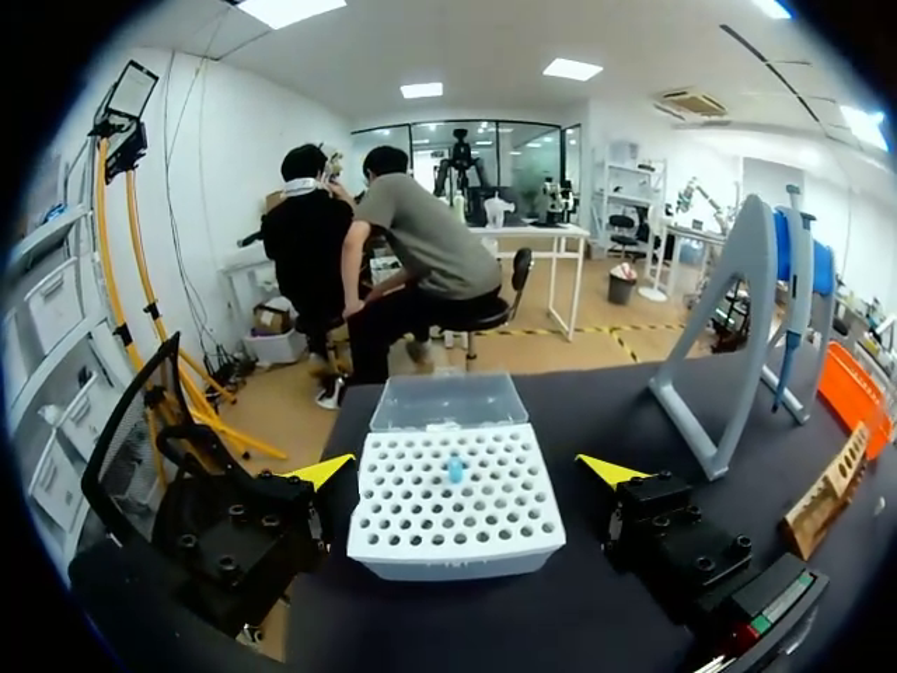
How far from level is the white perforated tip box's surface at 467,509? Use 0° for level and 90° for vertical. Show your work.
Normal (right, down, forward): [-0.02, -0.87, -0.50]
Up: [-0.05, -0.87, -0.49]
Result: 2 degrees.
